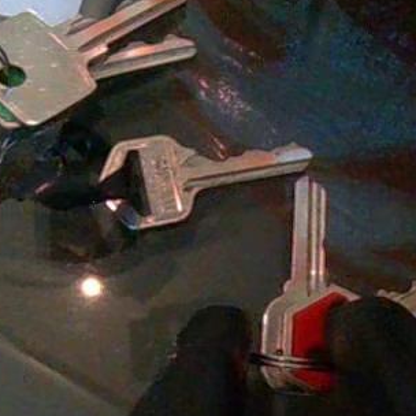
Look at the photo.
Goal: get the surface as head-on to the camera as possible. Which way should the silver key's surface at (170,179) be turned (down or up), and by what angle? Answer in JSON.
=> {"turn": "down", "degrees": 28}
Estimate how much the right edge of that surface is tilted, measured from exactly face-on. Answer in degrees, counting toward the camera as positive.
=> -7
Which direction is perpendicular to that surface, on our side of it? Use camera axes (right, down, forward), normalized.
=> (0.17, -0.43, -0.89)
